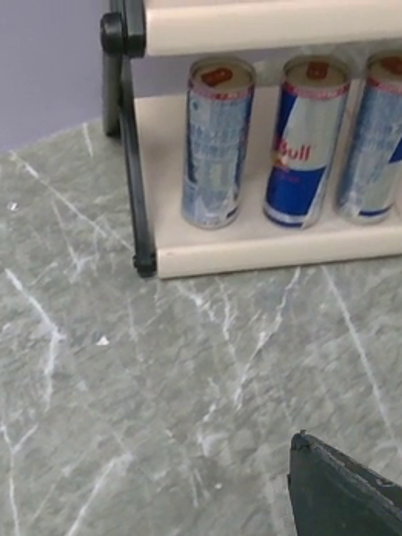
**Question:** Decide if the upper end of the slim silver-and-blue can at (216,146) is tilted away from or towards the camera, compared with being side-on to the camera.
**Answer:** towards the camera

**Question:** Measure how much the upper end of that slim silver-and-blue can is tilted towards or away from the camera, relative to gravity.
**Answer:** 3° away from the camera

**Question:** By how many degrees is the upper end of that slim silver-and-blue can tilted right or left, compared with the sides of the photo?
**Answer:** 5° right

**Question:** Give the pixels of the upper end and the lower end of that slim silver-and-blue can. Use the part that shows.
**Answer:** (224,57) and (209,228)

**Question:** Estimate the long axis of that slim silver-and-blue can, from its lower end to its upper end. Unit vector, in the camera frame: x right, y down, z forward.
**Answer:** [0.05, -0.73, -0.68]

